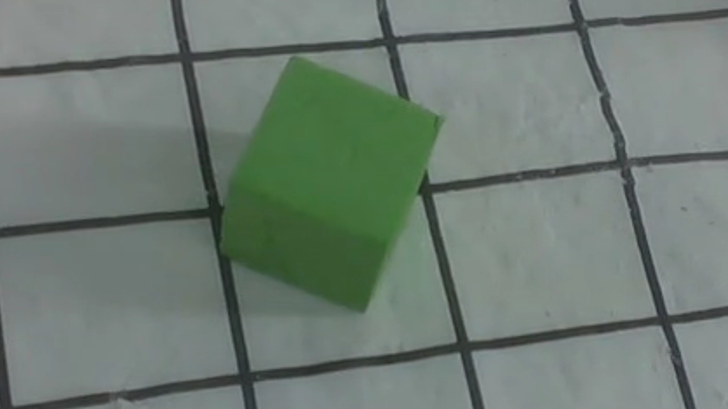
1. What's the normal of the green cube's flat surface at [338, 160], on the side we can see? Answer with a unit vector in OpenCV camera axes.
[0.14, -0.43, -0.89]
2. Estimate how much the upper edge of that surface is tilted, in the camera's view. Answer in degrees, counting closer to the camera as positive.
-27
